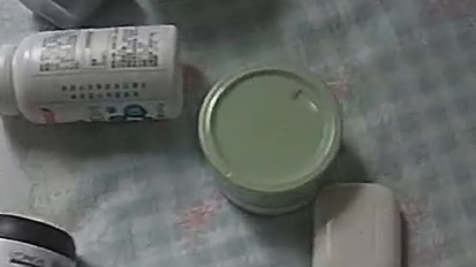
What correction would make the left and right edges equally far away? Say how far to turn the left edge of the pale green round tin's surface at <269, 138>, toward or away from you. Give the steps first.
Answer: Normal (right, down, forward): (-0.05, -0.37, -0.93)
Result: turn it toward me by 1°
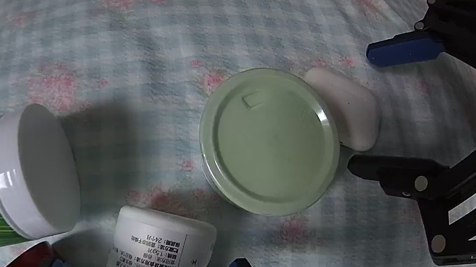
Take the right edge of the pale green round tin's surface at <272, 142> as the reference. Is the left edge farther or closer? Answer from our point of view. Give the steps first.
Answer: Normal (right, down, forward): (0.16, -0.24, -0.96)
Result: closer
